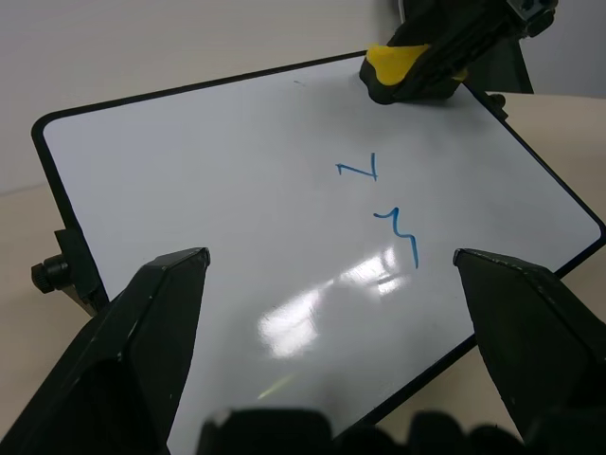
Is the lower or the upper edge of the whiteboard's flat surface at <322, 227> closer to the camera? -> Lower.
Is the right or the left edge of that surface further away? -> Right.
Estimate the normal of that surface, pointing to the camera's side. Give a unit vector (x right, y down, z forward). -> [0.22, -0.50, -0.84]
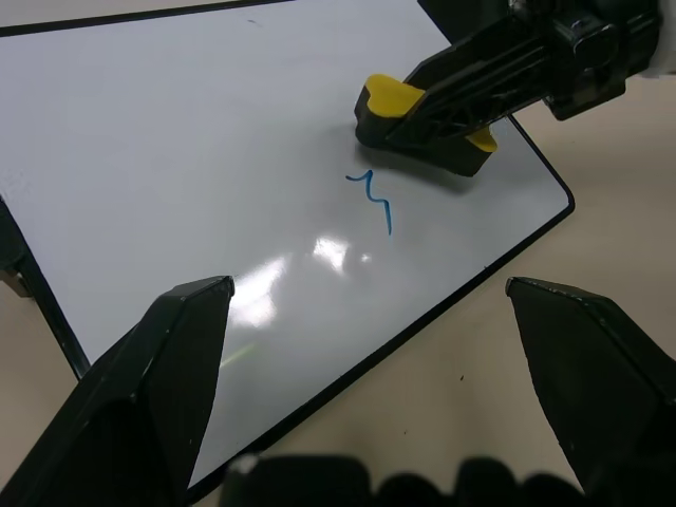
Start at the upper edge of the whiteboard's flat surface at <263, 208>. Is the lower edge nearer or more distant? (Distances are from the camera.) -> Nearer.
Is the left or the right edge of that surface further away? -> Right.
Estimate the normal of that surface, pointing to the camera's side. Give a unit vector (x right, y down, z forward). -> [0.34, -0.41, -0.85]
